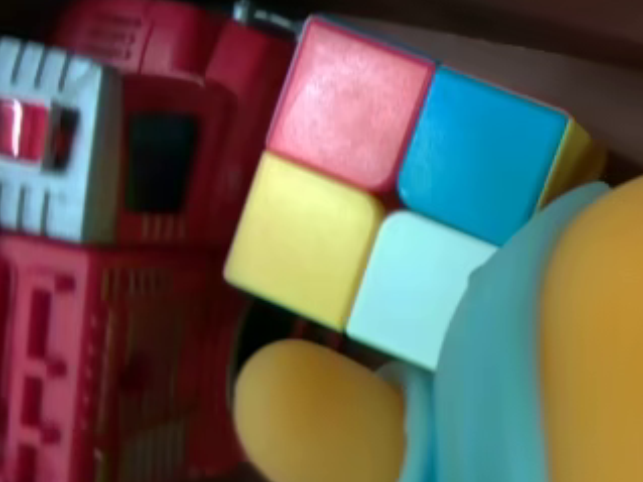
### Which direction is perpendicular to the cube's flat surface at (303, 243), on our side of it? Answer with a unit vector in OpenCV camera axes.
(-0.47, 0.02, -0.88)

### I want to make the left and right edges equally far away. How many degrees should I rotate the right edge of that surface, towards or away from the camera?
Turn it 29 deg away from the camera.

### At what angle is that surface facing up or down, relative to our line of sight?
1 deg down.

